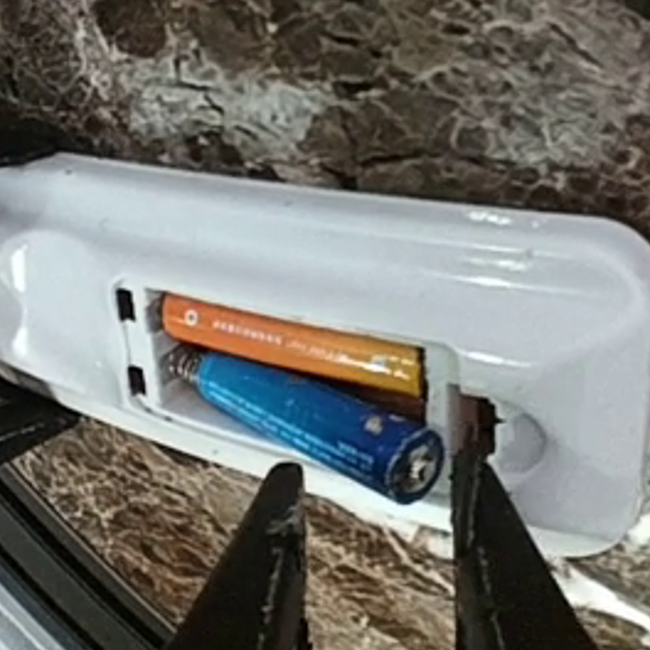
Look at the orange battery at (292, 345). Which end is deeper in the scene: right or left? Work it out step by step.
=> Ends: right (426, 372); left (160, 313)
Axis, left to right (right, down, forward): [0.86, 0.17, -0.48]
Result: left
